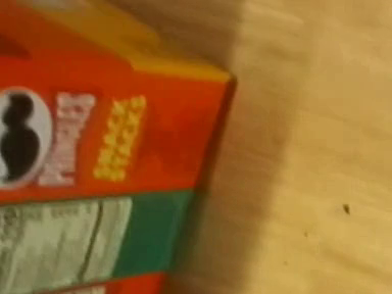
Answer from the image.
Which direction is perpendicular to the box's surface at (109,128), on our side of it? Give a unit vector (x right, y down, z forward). [0.74, 0.41, -0.53]
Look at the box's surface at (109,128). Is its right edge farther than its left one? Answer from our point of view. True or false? True.
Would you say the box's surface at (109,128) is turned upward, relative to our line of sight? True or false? False.
